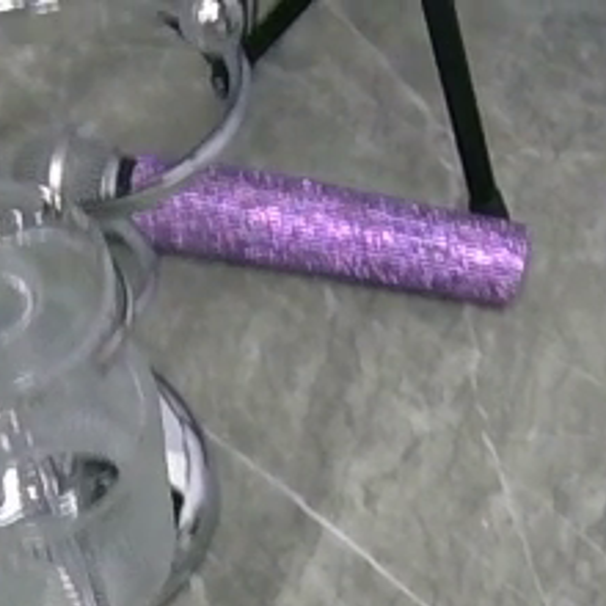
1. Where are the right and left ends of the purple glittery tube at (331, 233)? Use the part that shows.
(525, 265) and (137, 201)
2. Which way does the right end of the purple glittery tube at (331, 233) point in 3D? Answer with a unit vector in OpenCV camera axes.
x=0.99, y=0.16, z=-0.04
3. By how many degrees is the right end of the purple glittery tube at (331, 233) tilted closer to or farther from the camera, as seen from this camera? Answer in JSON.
{"direction": "closer", "degrees": 2}
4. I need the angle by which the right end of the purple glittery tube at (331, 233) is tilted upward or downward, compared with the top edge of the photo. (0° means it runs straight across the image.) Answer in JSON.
{"direction": "down", "degrees": 9}
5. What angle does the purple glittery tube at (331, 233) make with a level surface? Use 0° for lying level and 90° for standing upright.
1°
